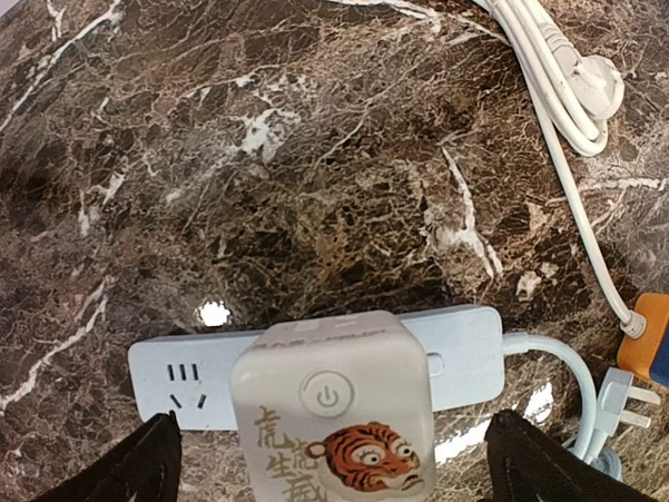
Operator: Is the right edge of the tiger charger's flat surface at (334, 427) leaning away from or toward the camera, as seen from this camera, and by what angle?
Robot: 1 degree toward the camera
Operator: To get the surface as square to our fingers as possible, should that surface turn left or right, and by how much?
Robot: turn it 1 degree right
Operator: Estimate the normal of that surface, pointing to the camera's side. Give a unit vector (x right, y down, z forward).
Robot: x=-0.02, y=-0.04, z=-1.00
